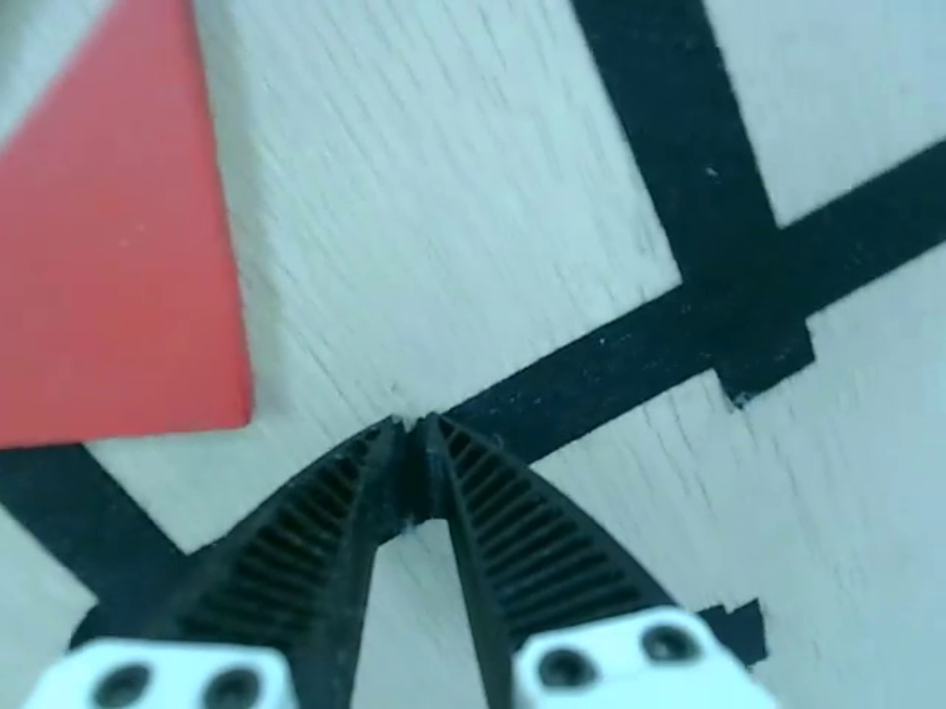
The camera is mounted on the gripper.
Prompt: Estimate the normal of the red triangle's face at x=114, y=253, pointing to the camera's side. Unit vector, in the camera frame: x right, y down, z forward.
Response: x=0.13, y=0.39, z=-0.91

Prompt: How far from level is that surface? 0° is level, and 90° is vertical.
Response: 1 deg

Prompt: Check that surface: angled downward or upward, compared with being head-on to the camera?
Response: Down

